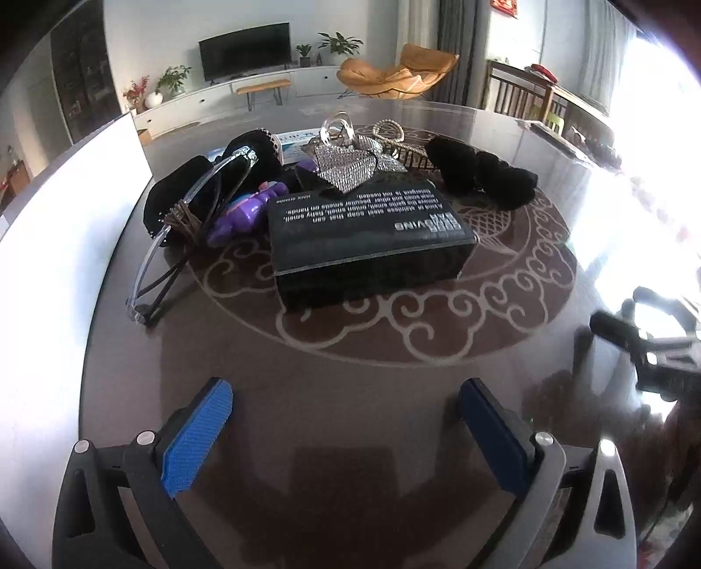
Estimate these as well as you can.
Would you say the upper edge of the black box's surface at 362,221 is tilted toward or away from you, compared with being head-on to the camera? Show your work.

Normal (right, down, forward): x=0.02, y=-0.58, z=-0.81
Result: Away from me.

